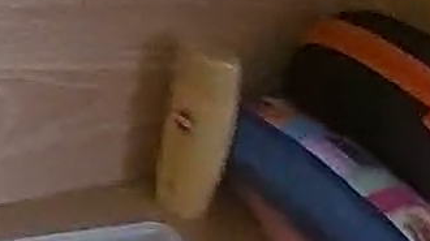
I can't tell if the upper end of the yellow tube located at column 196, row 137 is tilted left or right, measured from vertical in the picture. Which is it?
right
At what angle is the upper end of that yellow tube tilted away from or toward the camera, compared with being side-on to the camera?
23° toward
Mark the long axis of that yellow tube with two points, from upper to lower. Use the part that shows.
column 211, row 48 and column 179, row 225
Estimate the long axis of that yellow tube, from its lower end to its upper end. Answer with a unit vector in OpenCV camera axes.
x=0.19, y=-0.91, z=-0.36
